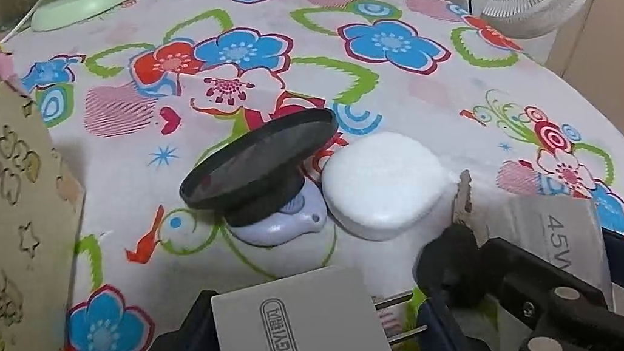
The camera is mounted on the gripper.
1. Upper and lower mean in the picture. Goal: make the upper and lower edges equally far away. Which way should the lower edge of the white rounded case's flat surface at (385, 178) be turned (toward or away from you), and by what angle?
turn it away from me by 41°
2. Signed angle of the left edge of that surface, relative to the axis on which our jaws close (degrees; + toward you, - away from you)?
1
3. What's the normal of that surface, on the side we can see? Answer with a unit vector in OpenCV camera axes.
x=0.02, y=-0.65, z=-0.76
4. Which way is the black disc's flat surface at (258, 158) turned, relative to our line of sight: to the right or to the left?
to the left
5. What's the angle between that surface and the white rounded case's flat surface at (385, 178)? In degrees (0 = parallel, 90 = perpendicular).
20°
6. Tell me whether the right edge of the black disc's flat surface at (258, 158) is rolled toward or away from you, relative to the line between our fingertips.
toward me
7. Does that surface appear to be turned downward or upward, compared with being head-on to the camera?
upward
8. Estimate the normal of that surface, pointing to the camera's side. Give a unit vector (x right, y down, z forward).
x=-0.26, y=-0.78, z=-0.58
